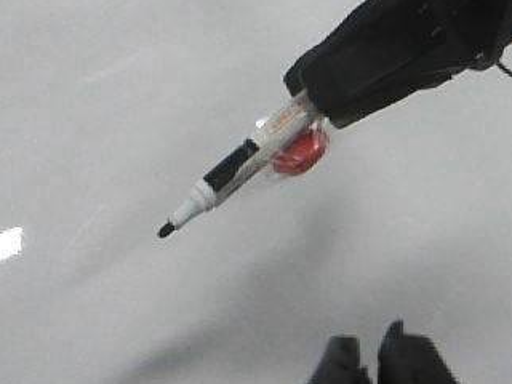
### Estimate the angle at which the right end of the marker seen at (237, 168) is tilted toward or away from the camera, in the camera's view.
away by 4°

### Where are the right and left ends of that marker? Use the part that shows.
(312, 102) and (159, 236)

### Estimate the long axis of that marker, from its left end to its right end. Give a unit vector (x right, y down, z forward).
x=0.74, y=-0.67, z=0.06

